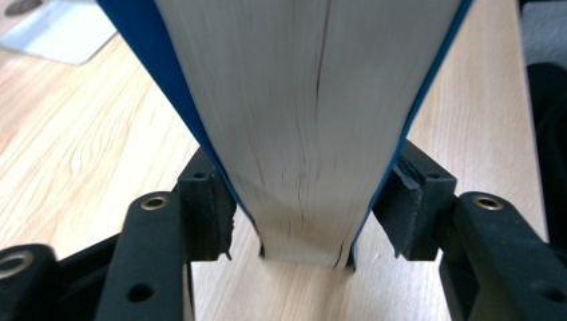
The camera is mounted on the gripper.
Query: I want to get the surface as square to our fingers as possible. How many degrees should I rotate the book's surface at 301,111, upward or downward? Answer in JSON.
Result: {"turn": "up", "degrees": 32}
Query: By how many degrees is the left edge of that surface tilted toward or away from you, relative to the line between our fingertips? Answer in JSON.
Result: {"direction": "away", "degrees": 5}
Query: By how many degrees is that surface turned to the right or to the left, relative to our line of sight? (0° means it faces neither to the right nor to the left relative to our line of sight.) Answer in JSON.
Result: {"direction": "left", "degrees": 3}
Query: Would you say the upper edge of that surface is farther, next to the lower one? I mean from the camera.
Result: No.
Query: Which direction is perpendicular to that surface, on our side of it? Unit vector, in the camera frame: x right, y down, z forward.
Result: (-0.09, 0.76, -0.64)
